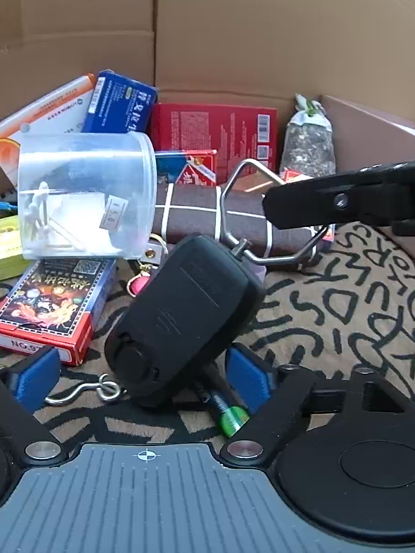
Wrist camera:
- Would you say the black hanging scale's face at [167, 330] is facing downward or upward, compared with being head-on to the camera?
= down
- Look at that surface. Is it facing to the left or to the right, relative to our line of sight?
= left
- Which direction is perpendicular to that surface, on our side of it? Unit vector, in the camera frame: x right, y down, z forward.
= x=-0.47, y=0.08, z=-0.88
